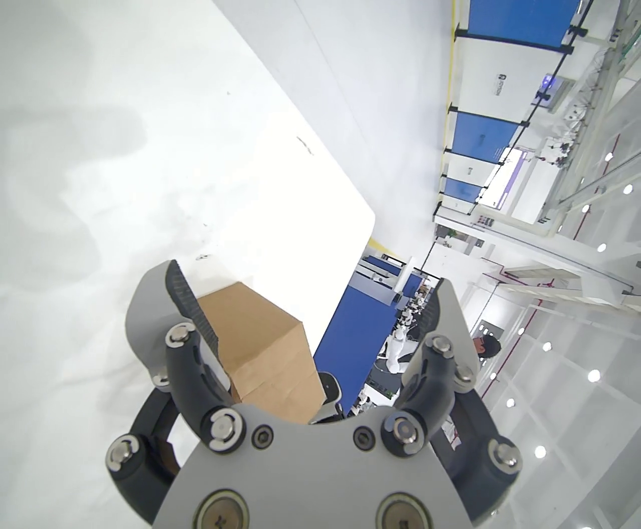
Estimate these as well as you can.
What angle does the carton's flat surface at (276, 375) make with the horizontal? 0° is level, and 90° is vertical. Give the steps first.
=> Normal (right, down, forward): x=0.80, y=-0.07, z=-0.59
Up: x=0.82, y=0.42, z=-0.40
Result: 30 deg.
